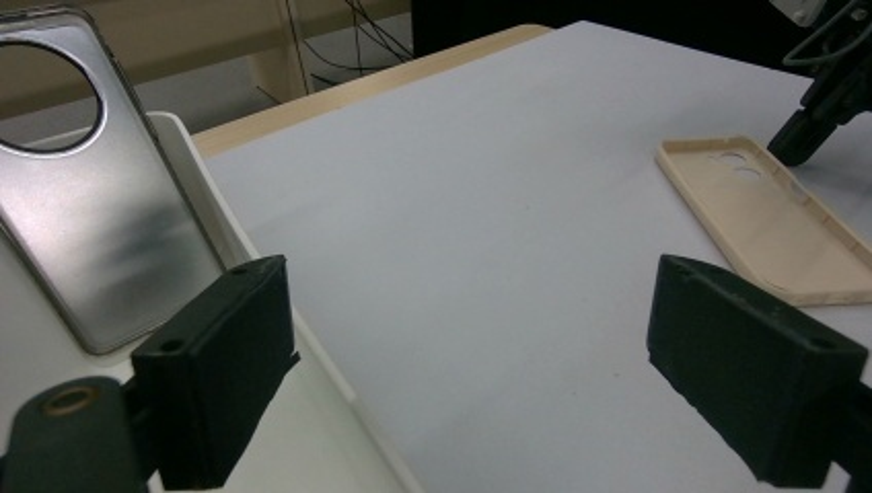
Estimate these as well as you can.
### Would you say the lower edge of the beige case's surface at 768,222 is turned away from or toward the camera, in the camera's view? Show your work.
Normal (right, down, forward): (-0.06, -0.72, -0.69)
Result: toward

